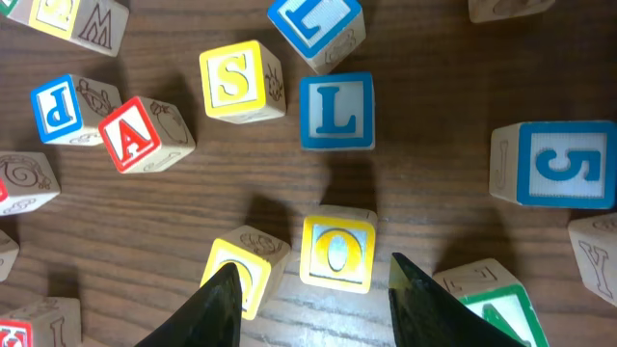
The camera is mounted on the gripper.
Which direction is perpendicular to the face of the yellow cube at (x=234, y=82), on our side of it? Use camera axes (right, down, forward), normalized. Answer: [-0.23, 0.09, -0.97]
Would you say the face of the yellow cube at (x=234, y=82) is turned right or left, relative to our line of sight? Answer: Left
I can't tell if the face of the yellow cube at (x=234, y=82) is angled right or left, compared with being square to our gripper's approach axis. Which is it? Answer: Left
